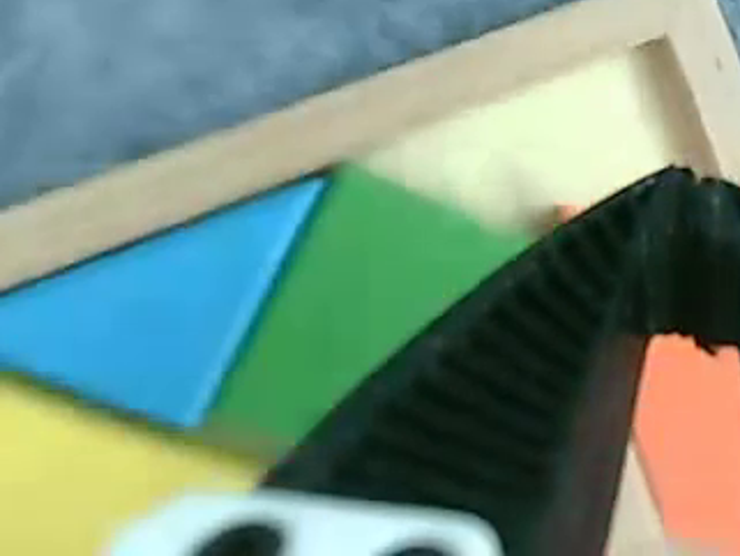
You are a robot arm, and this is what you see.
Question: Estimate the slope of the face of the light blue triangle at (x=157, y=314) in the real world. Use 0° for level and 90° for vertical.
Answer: 2 degrees.

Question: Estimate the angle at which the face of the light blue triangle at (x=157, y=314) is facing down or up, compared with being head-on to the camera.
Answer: 7 degrees down.

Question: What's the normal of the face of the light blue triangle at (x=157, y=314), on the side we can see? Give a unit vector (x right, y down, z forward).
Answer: (-0.05, 0.10, -0.99)

